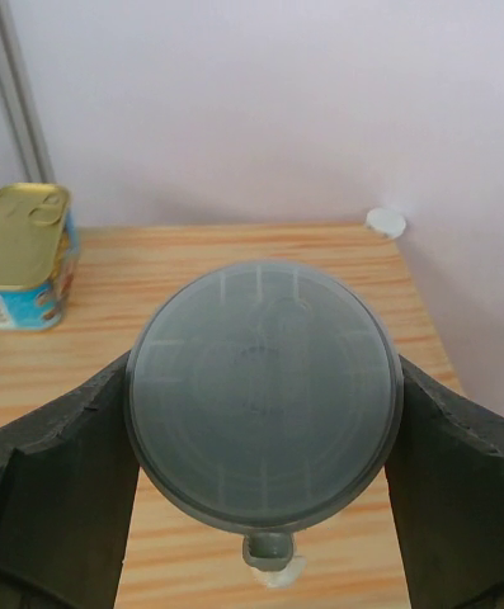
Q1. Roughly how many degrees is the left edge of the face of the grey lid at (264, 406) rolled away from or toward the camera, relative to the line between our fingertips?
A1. Away by 2 degrees

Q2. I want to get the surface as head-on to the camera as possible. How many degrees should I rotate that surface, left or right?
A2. Turn it right by 2 degrees

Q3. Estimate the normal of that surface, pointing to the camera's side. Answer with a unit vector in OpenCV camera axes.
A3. [-0.07, -0.32, -0.95]

